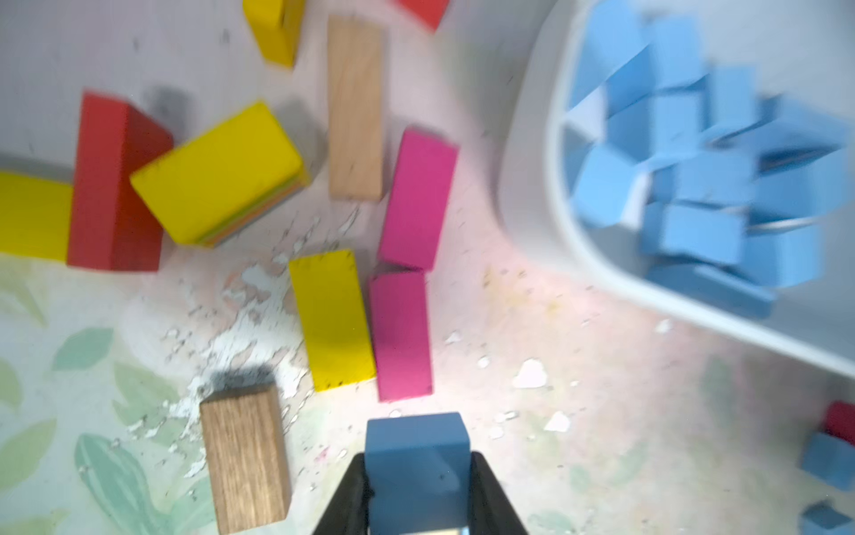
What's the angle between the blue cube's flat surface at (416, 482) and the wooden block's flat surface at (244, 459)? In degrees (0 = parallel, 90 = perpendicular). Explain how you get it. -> Normal (right, down, forward): [0.08, 0.03, -1.00]
Other normal: [0.20, -0.01, -0.98]
Result: 7°
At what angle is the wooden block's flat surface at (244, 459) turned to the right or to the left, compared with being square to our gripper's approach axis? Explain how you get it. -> Normal (right, down, forward): [0.20, -0.01, -0.98]
Fingers: [-0.03, -0.40, 0.92]
Result: right by 11°
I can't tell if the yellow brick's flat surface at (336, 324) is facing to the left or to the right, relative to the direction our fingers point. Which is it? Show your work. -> Normal (right, down, forward): [0.24, -0.03, -0.97]
Fingers: [-0.03, -0.40, 0.92]
Result: right
